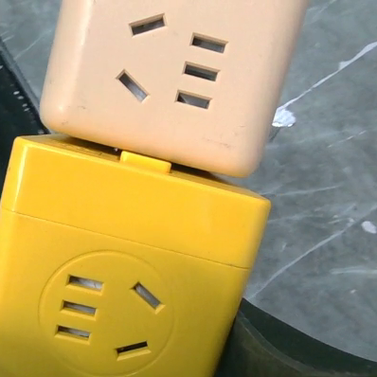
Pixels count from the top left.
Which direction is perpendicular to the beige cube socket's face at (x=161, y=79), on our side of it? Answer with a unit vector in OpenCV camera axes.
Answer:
(0.11, 0.07, -0.99)
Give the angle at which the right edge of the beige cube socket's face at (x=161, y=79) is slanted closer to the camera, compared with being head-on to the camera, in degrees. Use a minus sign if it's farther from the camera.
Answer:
-2
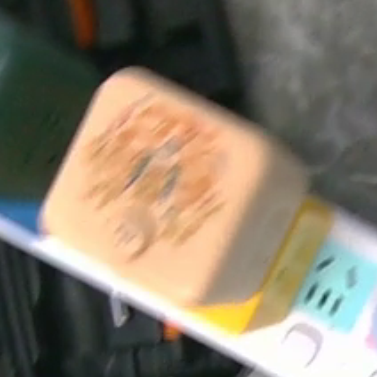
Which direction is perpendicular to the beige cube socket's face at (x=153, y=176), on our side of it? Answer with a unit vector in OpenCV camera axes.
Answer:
(-0.32, -0.17, -0.93)
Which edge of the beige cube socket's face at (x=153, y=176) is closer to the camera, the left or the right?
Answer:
The right edge.
